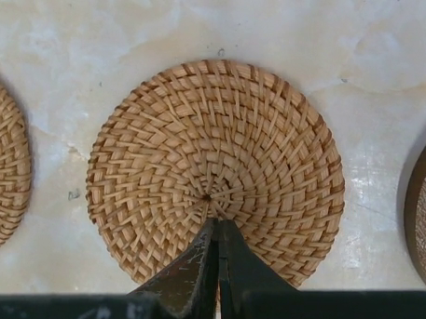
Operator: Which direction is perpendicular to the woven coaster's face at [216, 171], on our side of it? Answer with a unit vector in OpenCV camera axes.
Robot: [-0.14, 0.14, -0.98]
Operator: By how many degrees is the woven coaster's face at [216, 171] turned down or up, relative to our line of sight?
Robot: 10° down
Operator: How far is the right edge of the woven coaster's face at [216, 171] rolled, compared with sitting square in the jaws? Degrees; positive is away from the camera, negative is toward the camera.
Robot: -6
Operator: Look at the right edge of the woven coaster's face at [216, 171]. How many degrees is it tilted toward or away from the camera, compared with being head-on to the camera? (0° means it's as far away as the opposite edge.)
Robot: 8° toward
